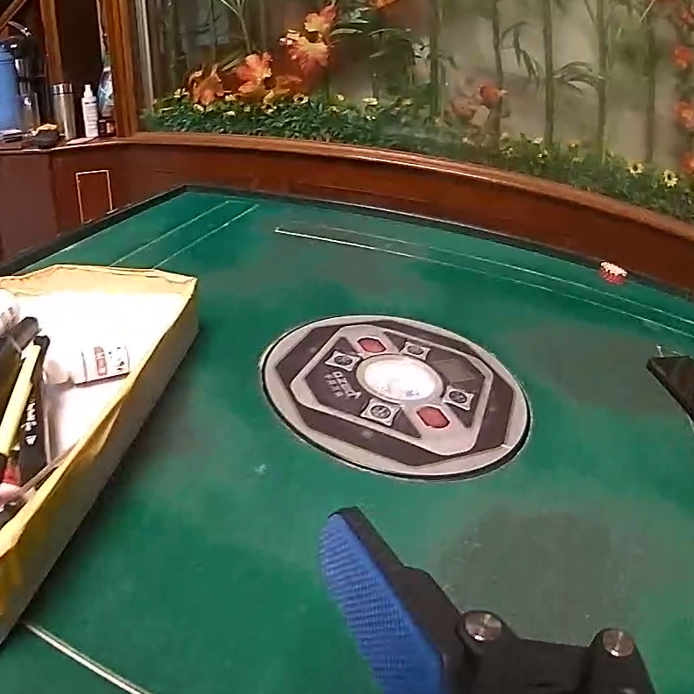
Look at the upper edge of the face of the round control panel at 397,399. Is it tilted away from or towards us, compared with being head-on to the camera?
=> Away.
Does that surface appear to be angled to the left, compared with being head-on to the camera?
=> No.
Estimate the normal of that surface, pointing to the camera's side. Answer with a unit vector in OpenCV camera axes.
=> x=0.12, y=-0.87, z=-0.48
